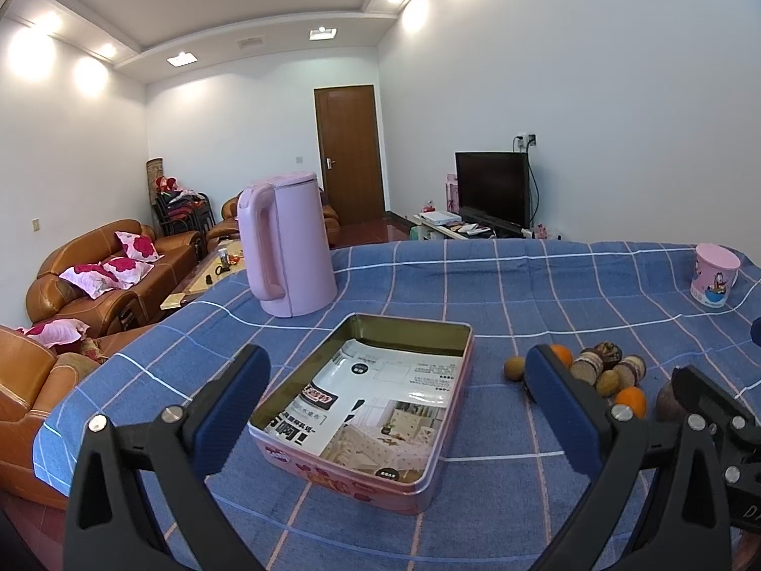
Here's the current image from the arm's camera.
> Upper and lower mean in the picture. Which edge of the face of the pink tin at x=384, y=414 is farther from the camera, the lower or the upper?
the upper edge
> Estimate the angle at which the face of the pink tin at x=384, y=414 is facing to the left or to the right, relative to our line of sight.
to the left by 6°
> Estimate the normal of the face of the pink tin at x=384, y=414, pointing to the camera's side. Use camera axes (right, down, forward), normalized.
(-0.08, -0.91, -0.41)
